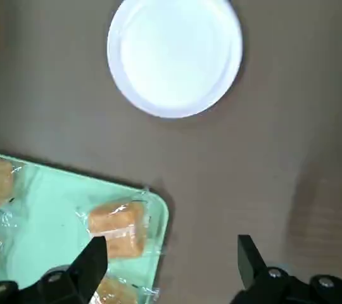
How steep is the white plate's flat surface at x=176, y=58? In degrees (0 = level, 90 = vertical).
1 degree
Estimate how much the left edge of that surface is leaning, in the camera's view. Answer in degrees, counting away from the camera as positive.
8
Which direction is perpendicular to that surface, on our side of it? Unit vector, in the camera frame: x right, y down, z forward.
[-0.15, 0.14, -0.98]
